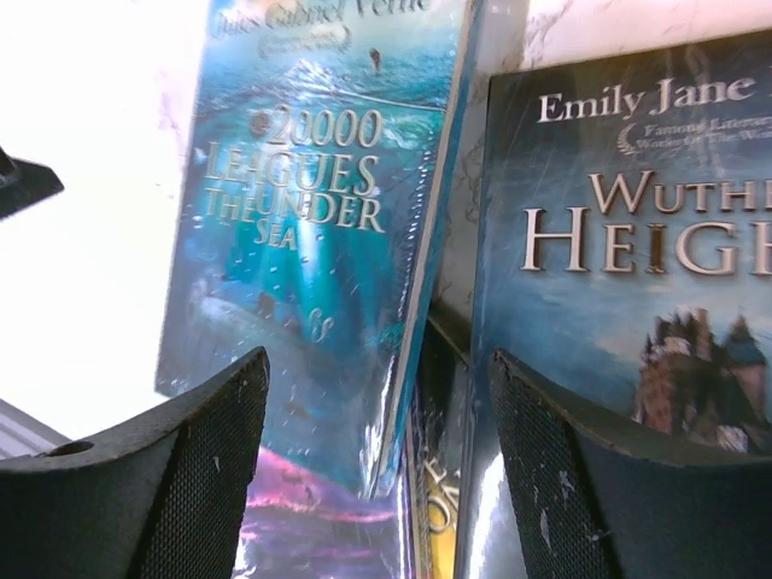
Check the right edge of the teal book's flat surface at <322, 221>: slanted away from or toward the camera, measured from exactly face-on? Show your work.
Normal (right, down, forward): [-0.51, -0.02, -0.86]
Result: Toward
